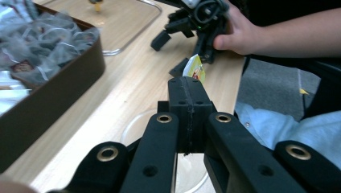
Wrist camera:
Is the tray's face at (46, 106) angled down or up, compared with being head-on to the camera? down
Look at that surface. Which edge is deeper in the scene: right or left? right
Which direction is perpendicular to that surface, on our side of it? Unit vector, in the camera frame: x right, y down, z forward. [0.91, 0.38, -0.17]
